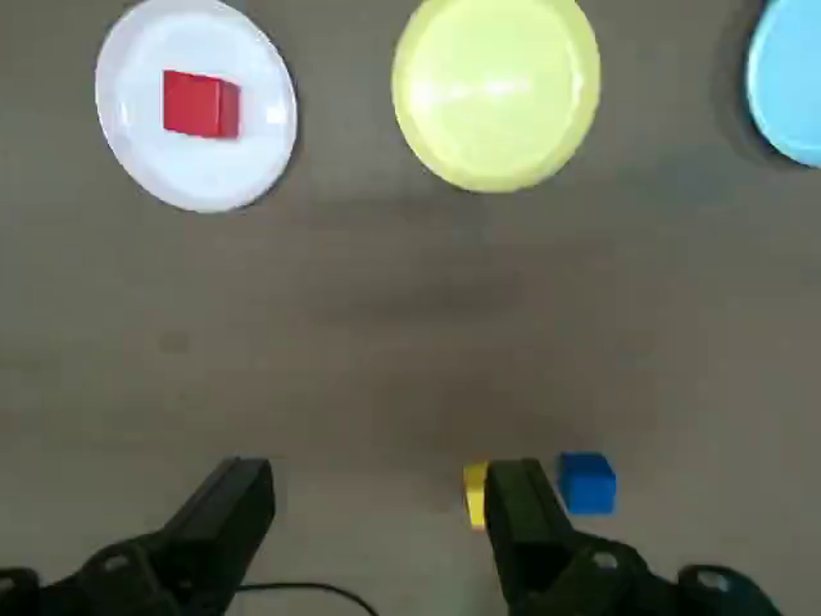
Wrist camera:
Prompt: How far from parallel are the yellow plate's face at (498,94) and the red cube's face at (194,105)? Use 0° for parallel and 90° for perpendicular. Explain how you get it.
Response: Normal (right, down, forward): (-0.03, 0.28, -0.96)
Other normal: (-0.01, 0.30, -0.95)
Result: 2°

